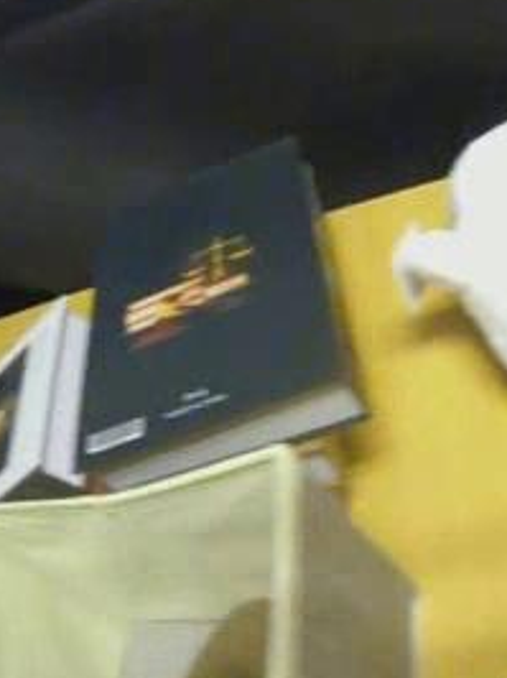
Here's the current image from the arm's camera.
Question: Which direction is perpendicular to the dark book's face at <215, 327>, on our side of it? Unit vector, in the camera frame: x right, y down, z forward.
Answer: x=-0.49, y=-0.61, z=-0.63

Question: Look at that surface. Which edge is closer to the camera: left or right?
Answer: The right edge.

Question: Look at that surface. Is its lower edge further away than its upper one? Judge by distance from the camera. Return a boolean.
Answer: False

